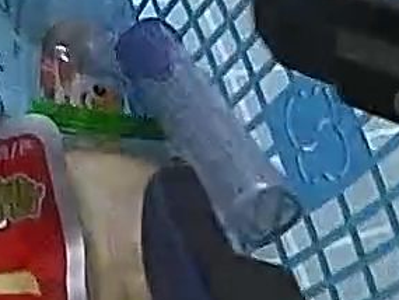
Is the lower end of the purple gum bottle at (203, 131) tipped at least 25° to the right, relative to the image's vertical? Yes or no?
yes
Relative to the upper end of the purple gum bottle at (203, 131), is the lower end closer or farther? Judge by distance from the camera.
closer
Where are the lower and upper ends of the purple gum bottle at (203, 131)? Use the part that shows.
(277, 237) and (128, 25)
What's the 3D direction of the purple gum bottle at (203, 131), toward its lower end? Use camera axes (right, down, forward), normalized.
(0.51, 0.73, -0.45)
